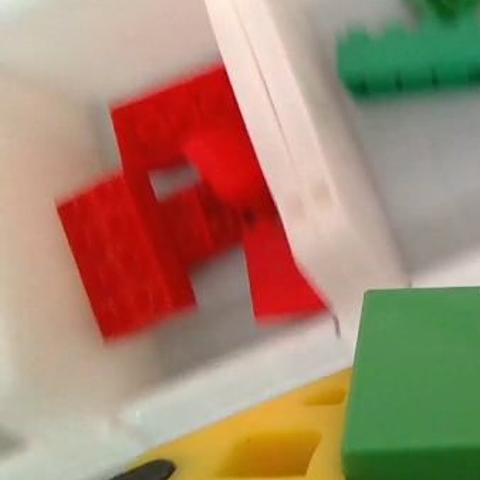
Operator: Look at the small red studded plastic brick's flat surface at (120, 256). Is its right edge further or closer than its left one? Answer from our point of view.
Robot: Closer.
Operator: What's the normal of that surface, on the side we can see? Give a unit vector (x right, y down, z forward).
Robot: [-0.42, -0.04, -0.91]
